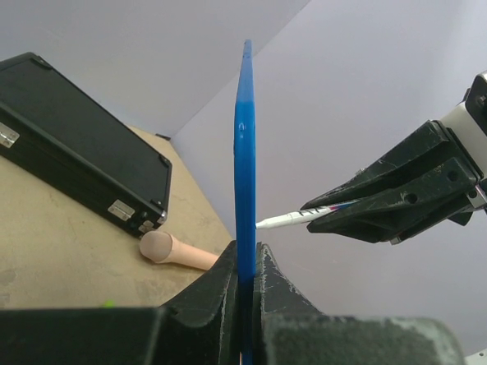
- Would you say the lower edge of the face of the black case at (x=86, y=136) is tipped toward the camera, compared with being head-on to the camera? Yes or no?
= yes
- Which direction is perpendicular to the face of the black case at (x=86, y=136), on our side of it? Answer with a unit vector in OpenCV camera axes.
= x=0.73, y=-0.64, z=-0.25
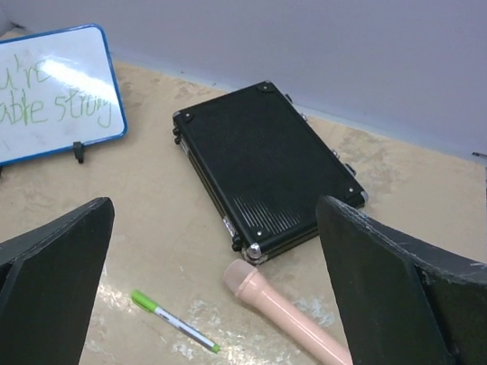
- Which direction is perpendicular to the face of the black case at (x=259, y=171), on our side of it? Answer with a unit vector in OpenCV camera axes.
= x=0.05, y=-0.54, z=-0.84
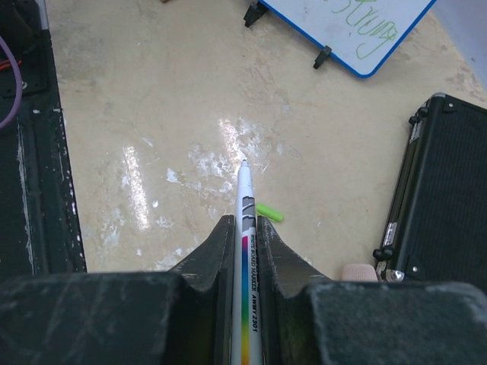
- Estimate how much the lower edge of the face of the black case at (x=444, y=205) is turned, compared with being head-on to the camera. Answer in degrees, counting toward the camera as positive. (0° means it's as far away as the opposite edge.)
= 19
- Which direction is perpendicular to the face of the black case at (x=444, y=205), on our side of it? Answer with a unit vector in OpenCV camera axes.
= x=0.03, y=-0.33, z=-0.94
